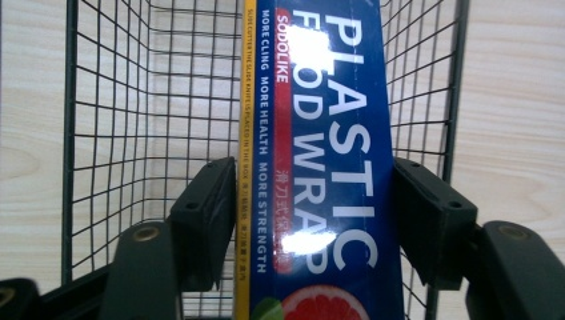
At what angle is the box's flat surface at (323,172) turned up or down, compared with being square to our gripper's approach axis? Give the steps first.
Normal (right, down, forward): (0.17, -0.21, -0.96)
Fingers: (0.00, -0.30, 0.95)
Result: up by 30 degrees
